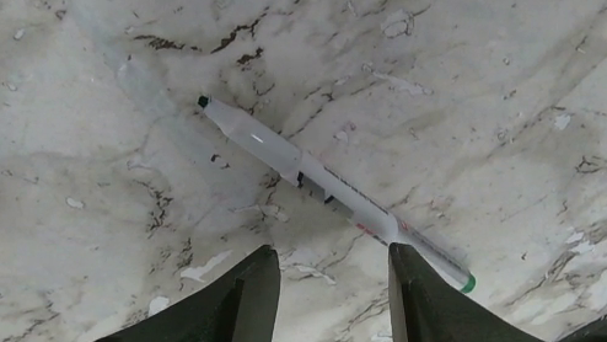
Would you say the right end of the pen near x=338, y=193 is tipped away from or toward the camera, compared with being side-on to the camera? Away.
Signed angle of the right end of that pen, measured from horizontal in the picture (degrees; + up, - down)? -33
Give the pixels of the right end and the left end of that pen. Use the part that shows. x=476, y=282 and x=197, y=101
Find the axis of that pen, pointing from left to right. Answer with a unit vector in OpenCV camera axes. [0.75, 0.49, 0.45]
